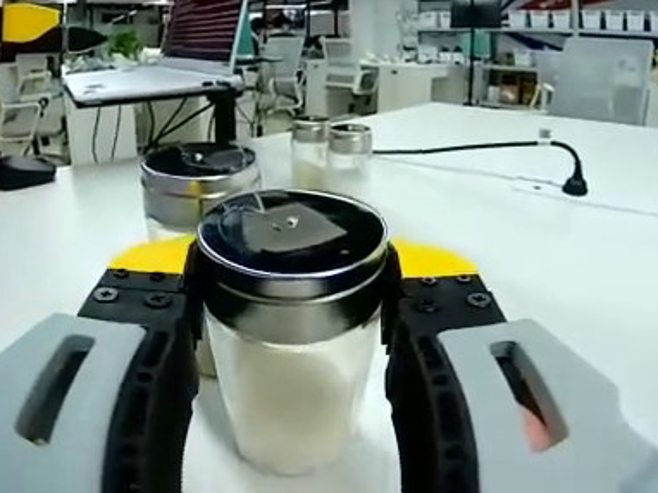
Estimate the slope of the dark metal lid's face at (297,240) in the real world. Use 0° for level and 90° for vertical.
6°
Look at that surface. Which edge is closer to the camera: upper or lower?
Lower
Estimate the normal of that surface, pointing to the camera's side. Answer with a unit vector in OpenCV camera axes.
x=0.02, y=-0.80, z=-0.60
